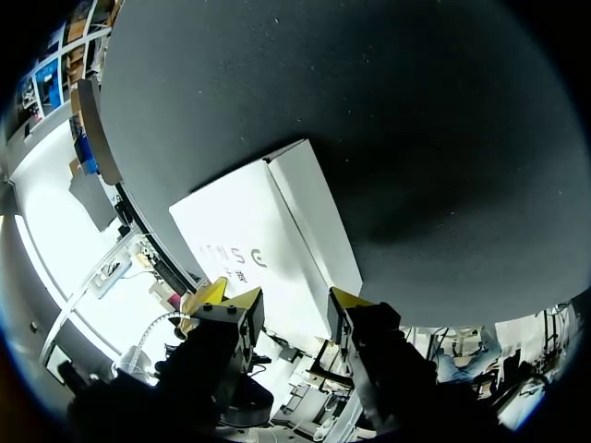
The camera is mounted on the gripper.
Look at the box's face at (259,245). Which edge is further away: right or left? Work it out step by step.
Normal (right, down, forward): [-0.52, 0.47, -0.71]
Result: left
